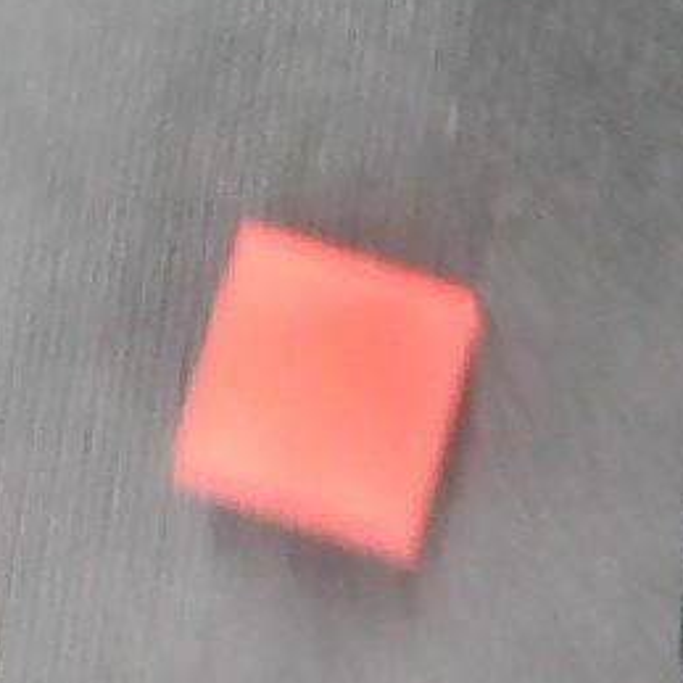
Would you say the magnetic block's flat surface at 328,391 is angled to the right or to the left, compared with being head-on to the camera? left
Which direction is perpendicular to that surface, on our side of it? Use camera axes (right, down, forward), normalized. [-0.15, 0.01, -0.99]
